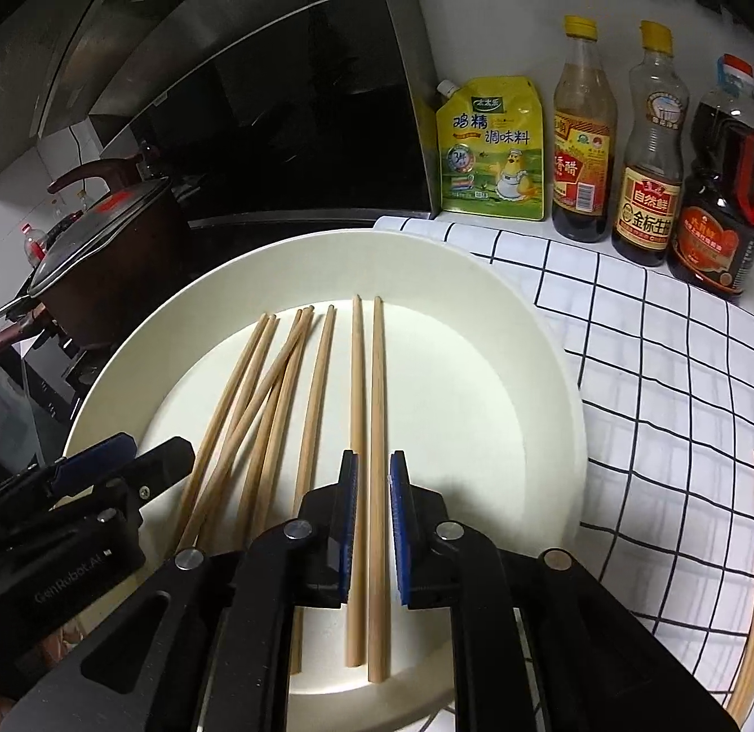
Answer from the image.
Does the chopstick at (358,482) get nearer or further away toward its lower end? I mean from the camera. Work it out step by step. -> Ends: lower (361,667); upper (358,295)
Axis, upper to lower (right, down, forward): x=0.03, y=0.76, z=-0.65
Result: Nearer.
